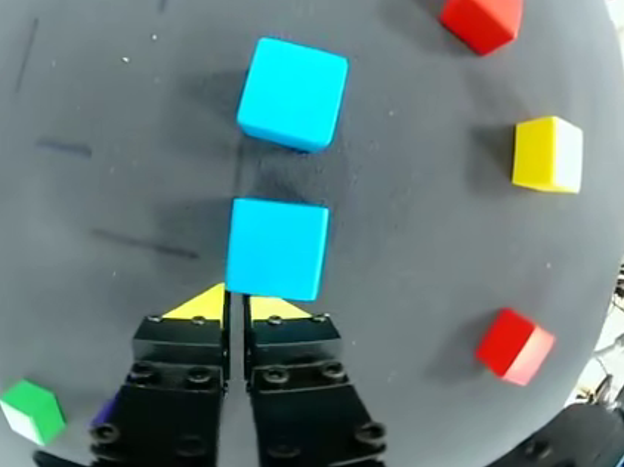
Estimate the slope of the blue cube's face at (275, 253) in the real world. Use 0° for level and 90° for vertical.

1 degree

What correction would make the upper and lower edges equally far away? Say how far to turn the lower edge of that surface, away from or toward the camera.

turn it 13 degrees toward the camera

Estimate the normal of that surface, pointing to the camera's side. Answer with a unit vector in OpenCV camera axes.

[0.13, 0.16, -0.98]

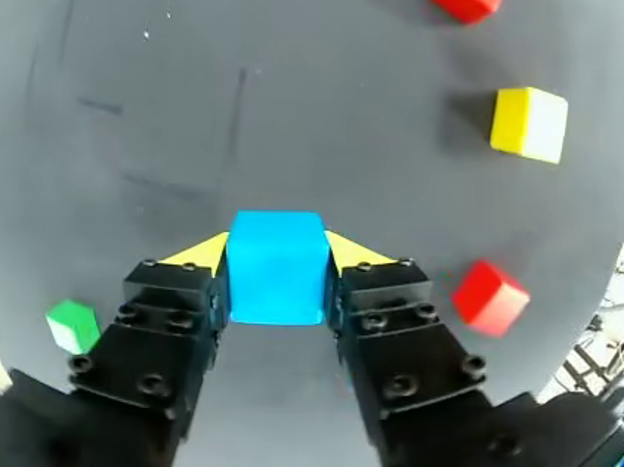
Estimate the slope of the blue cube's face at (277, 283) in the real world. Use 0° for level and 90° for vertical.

6 degrees

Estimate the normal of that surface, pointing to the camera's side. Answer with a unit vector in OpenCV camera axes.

[0.08, 0.40, -0.91]

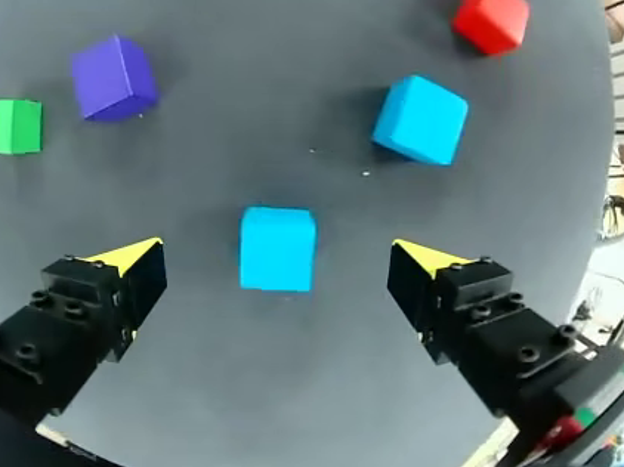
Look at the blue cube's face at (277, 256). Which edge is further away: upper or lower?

lower

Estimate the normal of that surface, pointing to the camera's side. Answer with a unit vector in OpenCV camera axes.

[0.12, 0.26, -0.96]

